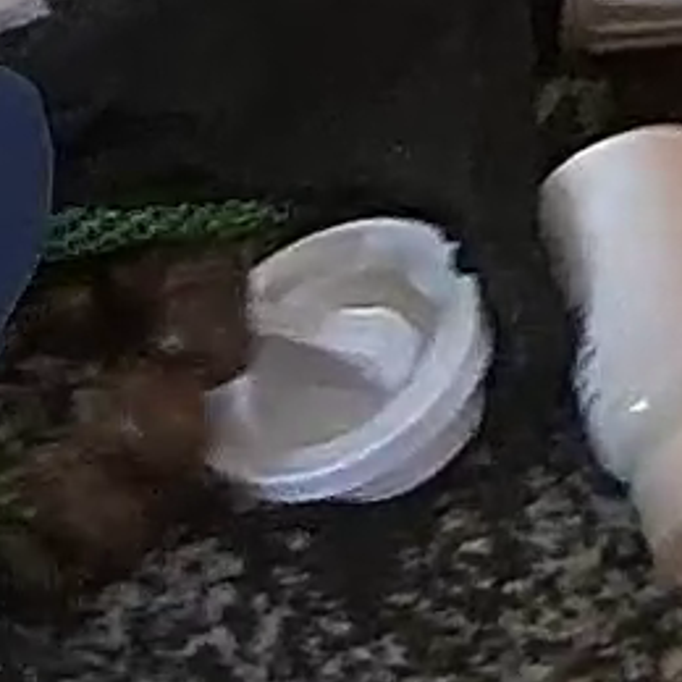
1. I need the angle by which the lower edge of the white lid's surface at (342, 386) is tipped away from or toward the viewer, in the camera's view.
Toward the viewer by 20 deg
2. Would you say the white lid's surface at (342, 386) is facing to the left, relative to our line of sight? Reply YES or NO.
YES
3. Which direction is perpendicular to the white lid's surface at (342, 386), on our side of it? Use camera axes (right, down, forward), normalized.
x=-0.16, y=-0.36, z=-0.92
